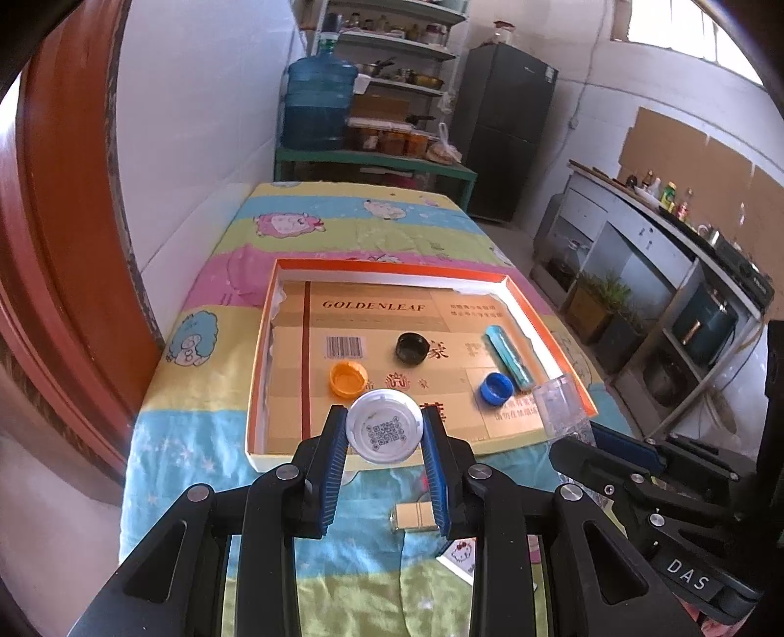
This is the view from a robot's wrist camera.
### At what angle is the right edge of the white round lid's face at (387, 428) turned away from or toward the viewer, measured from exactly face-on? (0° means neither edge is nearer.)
0 degrees

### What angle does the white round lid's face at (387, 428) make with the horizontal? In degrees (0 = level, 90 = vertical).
31 degrees

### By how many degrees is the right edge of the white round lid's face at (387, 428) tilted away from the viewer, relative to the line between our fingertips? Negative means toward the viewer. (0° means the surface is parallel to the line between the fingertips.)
-1

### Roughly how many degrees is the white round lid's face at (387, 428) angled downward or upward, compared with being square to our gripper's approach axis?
upward by 33 degrees

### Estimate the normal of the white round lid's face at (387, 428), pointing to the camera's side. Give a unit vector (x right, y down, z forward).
(0.01, -0.36, -0.93)

